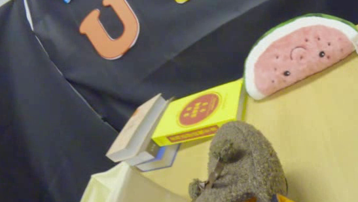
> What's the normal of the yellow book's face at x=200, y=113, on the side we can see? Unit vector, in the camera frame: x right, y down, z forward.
x=-0.56, y=-0.72, z=-0.41
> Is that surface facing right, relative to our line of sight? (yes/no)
No
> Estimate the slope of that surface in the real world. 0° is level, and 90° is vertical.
9°
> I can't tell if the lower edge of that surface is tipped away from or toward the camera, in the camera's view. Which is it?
Toward
